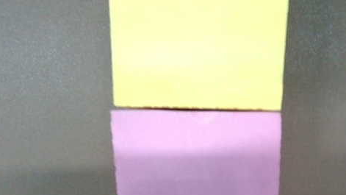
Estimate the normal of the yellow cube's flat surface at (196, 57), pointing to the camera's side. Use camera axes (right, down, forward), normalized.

x=-0.19, y=-0.06, z=-0.98

